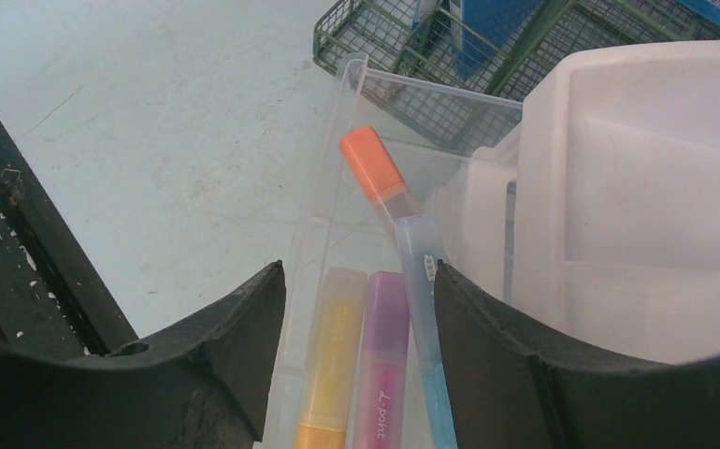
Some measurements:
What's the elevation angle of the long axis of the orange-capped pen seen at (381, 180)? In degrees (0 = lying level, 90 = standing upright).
0 degrees
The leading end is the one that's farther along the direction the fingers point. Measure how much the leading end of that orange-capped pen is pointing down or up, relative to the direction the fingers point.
27 degrees up
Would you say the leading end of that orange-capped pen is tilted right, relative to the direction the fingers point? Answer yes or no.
no
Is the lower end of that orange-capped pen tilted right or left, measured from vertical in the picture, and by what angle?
31 degrees right
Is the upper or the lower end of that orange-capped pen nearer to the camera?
the lower end
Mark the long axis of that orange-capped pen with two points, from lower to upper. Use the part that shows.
(410, 229) and (351, 130)
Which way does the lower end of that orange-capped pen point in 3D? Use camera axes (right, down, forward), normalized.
x=0.49, y=0.85, z=-0.18
